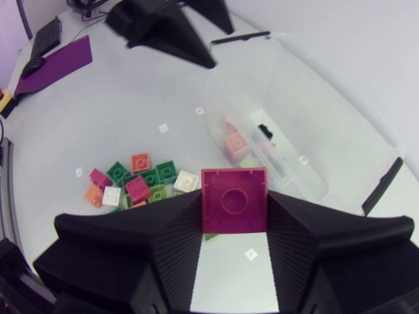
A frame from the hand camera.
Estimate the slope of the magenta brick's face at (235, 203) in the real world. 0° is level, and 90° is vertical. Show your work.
Normal (right, down, forward): [-0.14, -0.07, -0.99]
Up: [0.01, -0.48, -0.88]
Result: 26°.

